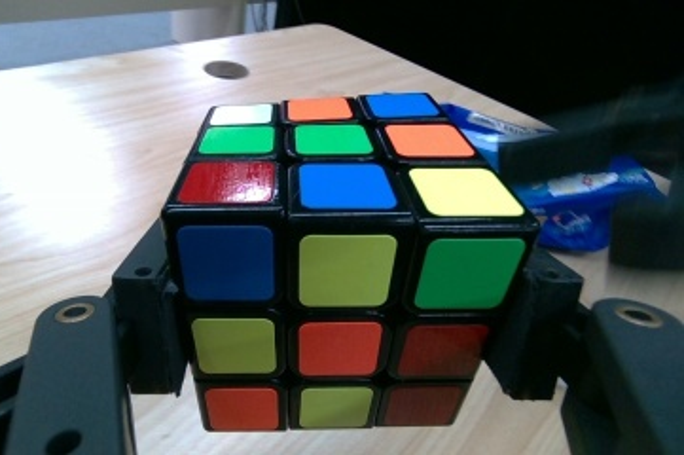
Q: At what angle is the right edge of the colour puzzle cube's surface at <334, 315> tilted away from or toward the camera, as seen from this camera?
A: away by 4°
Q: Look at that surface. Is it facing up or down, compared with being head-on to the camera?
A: down
